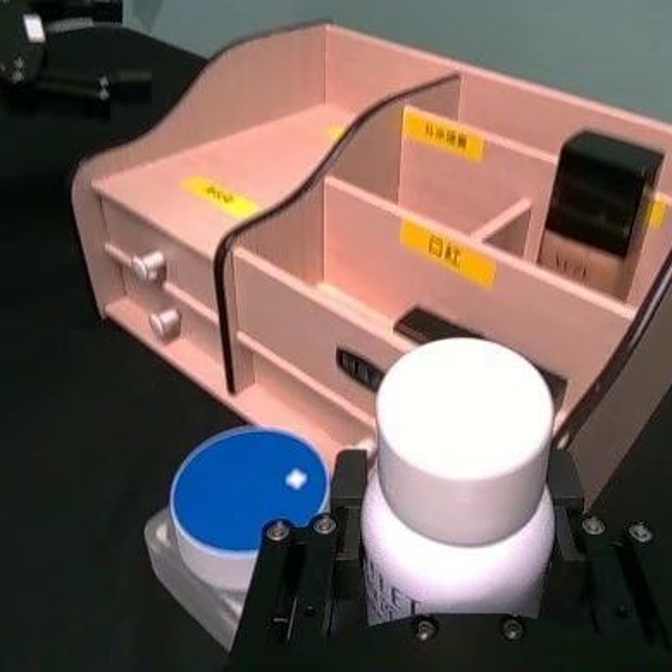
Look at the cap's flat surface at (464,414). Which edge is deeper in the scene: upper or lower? Upper
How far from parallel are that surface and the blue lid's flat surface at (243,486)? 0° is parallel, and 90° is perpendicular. 4 deg
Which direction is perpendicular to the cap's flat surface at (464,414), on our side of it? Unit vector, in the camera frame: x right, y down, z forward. (-0.09, -0.73, -0.68)
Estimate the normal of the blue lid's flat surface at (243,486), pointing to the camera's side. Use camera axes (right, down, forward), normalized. (-0.03, -0.76, -0.65)
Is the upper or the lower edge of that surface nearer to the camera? Lower
